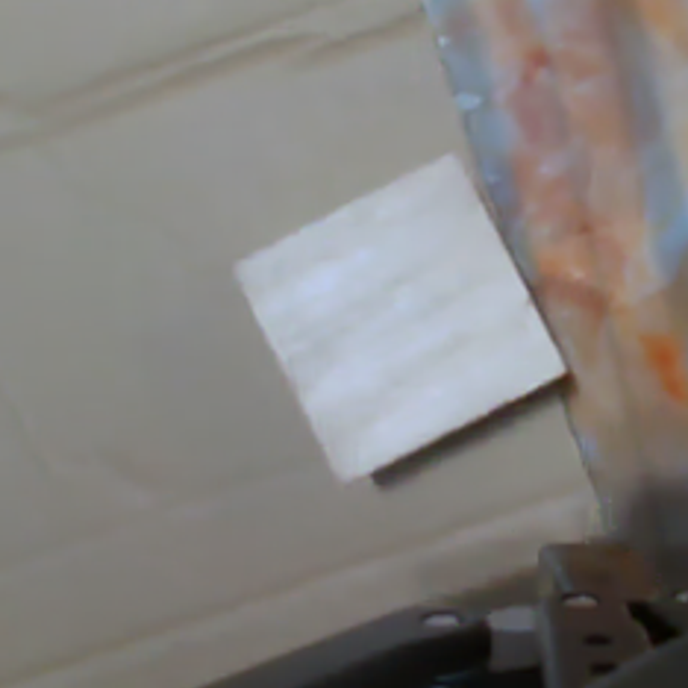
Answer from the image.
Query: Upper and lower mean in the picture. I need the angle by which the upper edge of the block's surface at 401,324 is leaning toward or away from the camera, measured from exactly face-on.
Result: toward by 3 degrees
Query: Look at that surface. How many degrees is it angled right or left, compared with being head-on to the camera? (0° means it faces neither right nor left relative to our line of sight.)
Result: left by 2 degrees
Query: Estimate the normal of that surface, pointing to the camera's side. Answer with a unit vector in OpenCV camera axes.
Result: x=-0.08, y=0.07, z=-0.99
